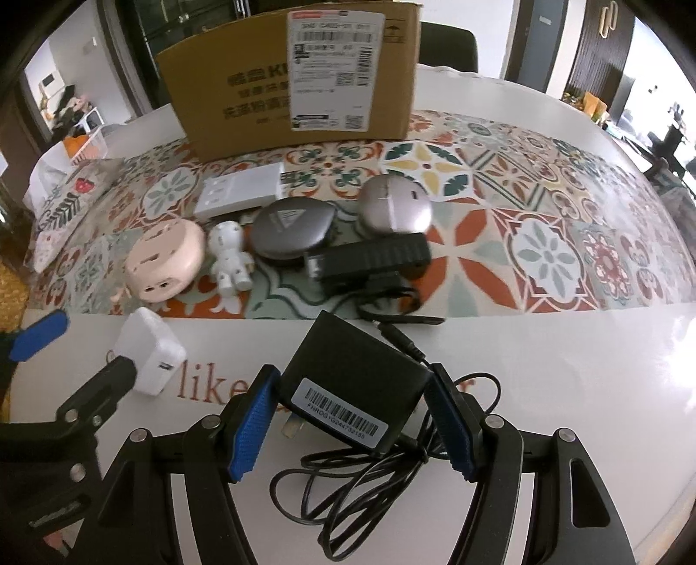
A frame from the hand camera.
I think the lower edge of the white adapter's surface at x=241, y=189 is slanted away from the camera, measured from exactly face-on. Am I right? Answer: Nope
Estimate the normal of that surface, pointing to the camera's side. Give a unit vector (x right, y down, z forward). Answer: (-0.07, -0.51, -0.86)
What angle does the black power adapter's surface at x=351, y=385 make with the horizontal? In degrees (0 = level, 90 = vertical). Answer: 9°
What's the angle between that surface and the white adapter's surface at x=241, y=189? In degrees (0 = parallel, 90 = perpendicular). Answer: 10°
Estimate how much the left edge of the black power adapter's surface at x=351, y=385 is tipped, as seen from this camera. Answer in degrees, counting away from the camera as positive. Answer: 4
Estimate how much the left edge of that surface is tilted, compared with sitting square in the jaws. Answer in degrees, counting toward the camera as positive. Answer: -5
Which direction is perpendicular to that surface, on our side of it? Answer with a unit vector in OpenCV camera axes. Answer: (-0.09, -0.35, -0.93)
